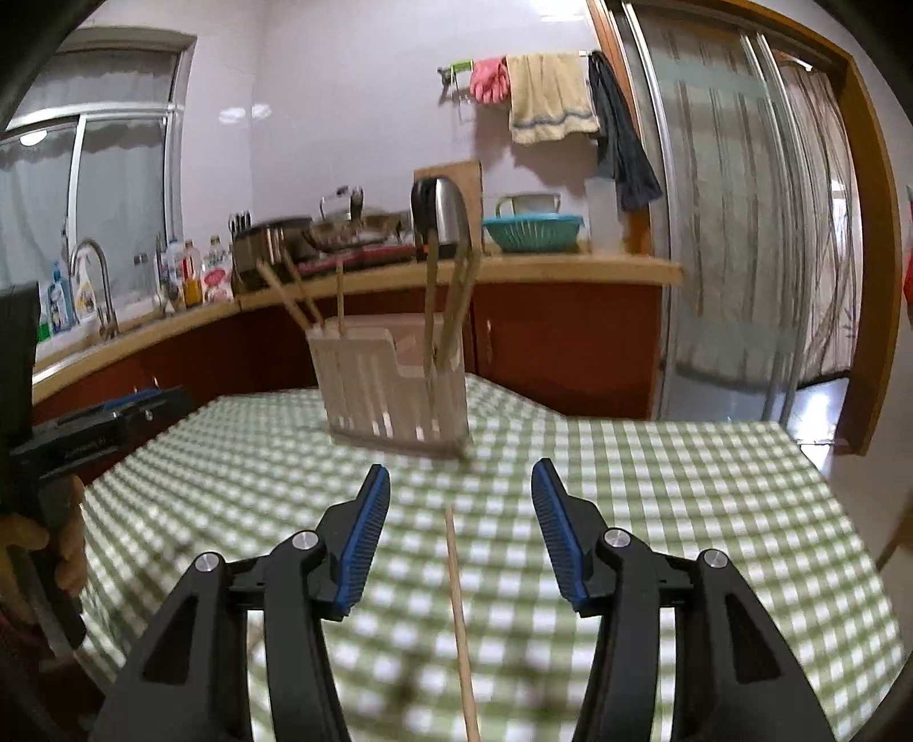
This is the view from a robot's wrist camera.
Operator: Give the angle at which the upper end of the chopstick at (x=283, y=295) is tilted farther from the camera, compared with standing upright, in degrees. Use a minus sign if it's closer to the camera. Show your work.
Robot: Ends: upper (x=258, y=261); lower (x=309, y=329)
Axis, lower to upper (right, down, forward): [-0.46, -0.72, -0.52]
Up: [-0.09, -0.94, -0.34]
Result: -2
